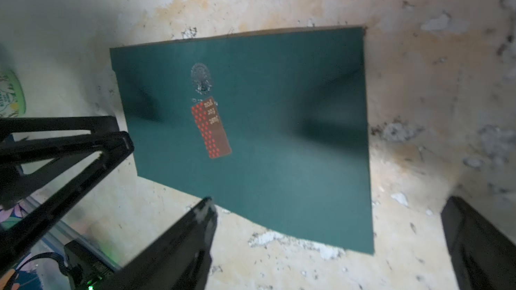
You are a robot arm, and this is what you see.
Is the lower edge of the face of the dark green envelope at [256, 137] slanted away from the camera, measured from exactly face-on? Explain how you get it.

Normal (right, down, forward): [-0.62, 0.40, -0.67]
Result: yes

